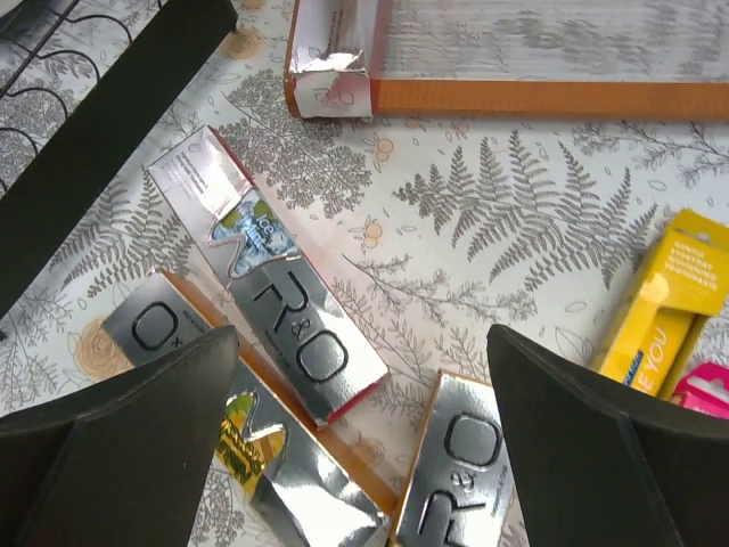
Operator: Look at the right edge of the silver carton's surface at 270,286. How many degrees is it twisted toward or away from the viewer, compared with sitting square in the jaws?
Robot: toward the viewer by 8 degrees
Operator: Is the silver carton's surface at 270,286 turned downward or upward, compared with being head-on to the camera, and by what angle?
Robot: upward by 13 degrees
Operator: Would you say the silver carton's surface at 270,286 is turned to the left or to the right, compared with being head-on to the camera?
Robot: to the left
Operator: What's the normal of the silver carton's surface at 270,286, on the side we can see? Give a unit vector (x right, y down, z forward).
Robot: (-0.14, -0.23, -0.96)
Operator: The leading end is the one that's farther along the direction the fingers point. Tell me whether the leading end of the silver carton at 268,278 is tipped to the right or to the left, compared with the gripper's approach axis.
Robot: to the left
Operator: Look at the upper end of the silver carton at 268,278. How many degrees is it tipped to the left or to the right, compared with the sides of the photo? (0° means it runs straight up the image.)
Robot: to the left by 34 degrees
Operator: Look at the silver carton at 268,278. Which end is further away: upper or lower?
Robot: the upper end
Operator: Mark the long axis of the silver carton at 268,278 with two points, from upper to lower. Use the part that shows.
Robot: 176,143 and 354,403
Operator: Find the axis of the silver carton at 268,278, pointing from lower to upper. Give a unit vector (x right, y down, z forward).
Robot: (-0.58, -0.76, 0.28)
